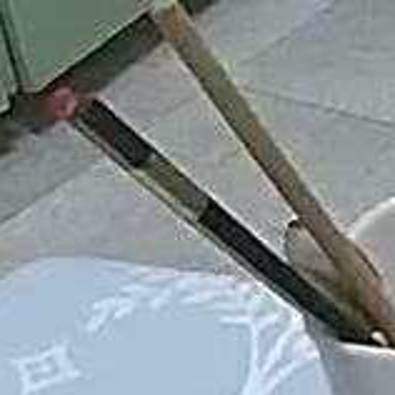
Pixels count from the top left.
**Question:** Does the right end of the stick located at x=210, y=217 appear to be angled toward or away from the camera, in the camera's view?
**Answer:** away from the camera

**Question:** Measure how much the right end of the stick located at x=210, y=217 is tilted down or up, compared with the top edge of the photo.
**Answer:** 40° down

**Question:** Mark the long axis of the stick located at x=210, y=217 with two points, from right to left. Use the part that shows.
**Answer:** x=367, y=343 and x=56, y=87

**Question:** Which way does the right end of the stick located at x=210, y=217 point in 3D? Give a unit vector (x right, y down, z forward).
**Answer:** (0.64, 0.53, 0.55)

